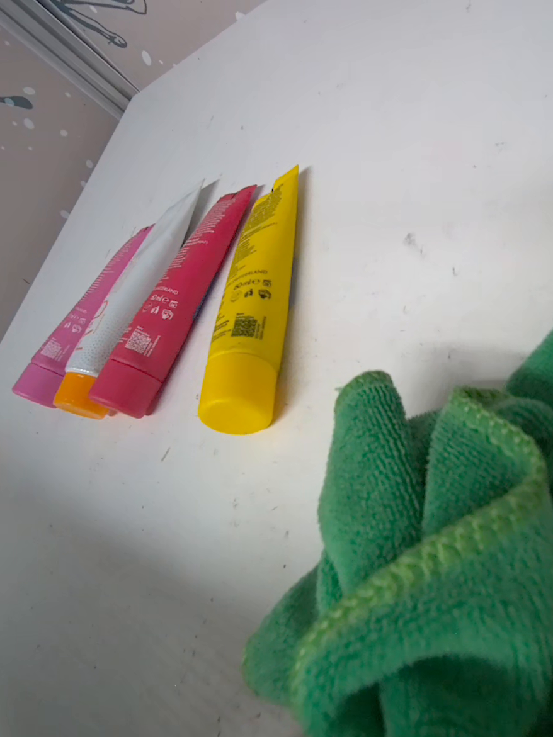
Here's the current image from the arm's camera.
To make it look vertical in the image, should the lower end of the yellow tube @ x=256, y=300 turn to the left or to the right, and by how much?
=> turn it right by 13°
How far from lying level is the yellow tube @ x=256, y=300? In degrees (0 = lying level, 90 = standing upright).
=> 9°
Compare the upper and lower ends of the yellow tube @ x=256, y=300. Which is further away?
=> upper
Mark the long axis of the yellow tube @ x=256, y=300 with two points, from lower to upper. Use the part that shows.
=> x=227, y=433 and x=287, y=161
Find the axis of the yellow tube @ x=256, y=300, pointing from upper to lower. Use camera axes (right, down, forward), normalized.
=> x=-0.15, y=0.84, z=-0.51
